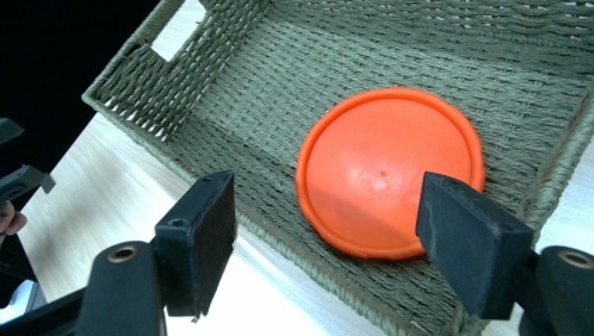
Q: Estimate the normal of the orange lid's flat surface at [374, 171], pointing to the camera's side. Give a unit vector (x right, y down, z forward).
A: [-0.39, -0.37, -0.85]
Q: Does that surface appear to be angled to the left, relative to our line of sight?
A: Yes
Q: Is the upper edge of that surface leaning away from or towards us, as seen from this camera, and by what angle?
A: Away from us by 21 degrees
